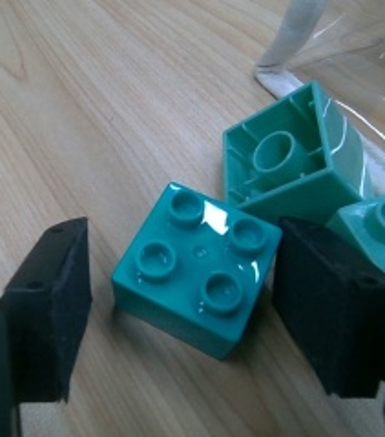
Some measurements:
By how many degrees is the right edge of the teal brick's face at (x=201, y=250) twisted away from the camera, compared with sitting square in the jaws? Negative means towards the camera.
-1
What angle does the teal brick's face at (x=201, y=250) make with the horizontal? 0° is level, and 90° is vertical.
2°
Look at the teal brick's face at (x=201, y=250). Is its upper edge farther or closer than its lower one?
farther
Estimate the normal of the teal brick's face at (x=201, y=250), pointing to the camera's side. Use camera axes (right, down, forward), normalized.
(0.09, -0.48, -0.87)
